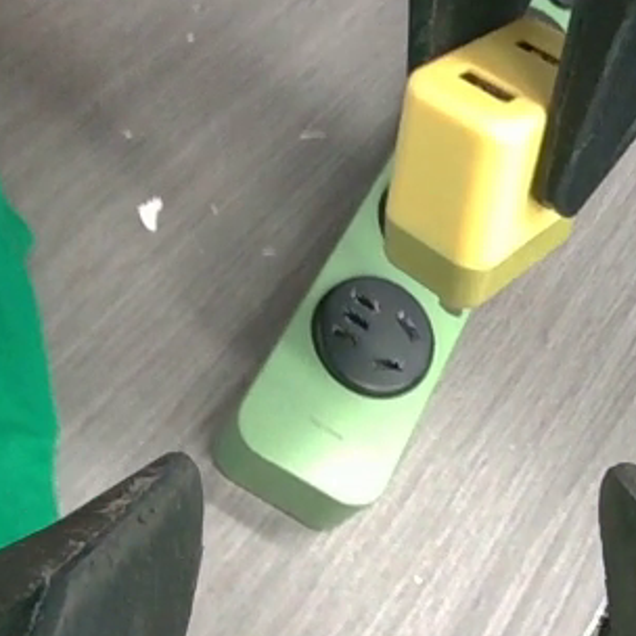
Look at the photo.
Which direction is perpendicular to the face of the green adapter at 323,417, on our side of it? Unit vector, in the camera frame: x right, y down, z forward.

(0.28, -0.33, -0.90)

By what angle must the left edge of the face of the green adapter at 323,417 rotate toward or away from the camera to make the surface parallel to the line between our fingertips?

Turn it 22° away from the camera

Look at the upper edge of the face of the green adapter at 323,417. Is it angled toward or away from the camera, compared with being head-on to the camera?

Away from the camera

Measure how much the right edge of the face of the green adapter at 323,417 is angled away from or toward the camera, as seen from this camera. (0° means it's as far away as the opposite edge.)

17° away from the camera

